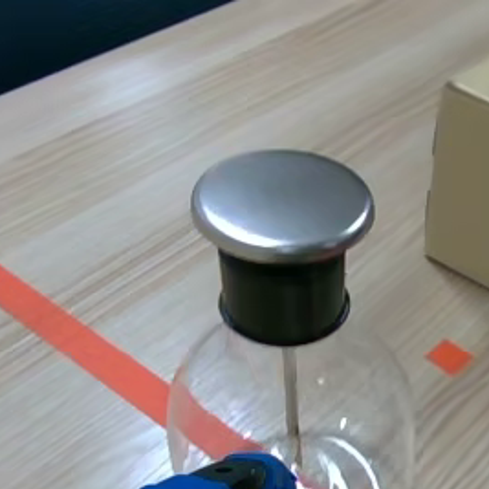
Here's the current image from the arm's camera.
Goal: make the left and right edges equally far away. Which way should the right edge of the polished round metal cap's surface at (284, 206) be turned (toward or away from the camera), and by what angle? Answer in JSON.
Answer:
{"turn": "none", "degrees": 0}
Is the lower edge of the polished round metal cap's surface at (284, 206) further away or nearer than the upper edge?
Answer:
Nearer.
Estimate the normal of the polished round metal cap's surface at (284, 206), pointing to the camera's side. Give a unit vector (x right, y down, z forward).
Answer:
x=-0.04, y=-0.79, z=-0.61
